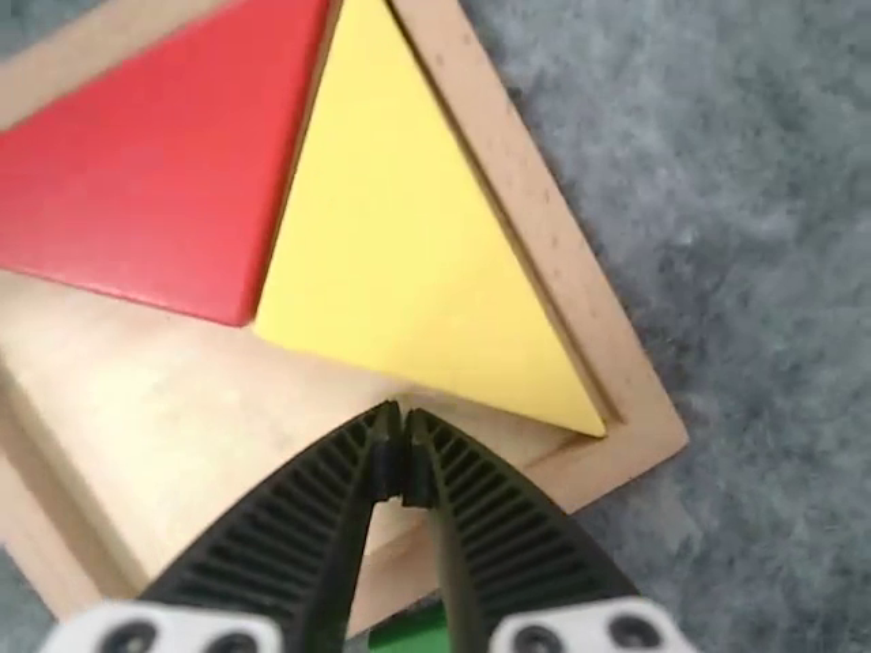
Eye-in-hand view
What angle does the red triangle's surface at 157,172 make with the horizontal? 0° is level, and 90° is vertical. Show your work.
Normal (right, down, forward): x=0.04, y=0.07, z=-1.00
Up: x=0.03, y=0.10, z=-0.99
Result: 2°

